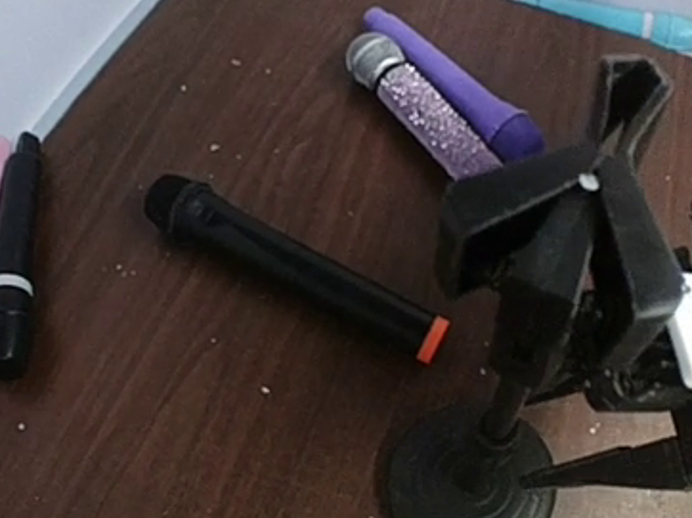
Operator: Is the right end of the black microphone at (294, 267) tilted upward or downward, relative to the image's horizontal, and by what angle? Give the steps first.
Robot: Ends: right (440, 343); left (149, 189)
Result: 28° downward
